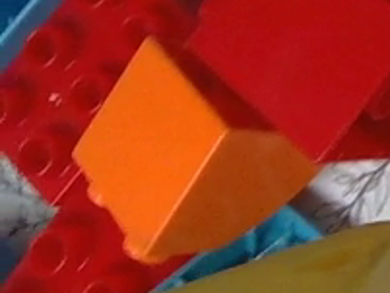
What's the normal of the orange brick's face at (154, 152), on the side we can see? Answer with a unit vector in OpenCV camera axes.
[-0.71, -0.05, -0.70]
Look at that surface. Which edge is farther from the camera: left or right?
Left
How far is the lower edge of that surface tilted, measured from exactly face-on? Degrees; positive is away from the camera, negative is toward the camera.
-4
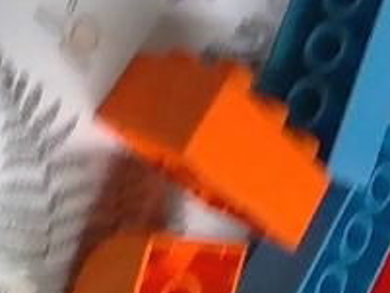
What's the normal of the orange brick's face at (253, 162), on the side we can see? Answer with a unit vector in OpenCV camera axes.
[0.65, 0.26, -0.72]
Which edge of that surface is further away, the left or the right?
Right
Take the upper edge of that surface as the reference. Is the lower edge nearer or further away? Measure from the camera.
Further away
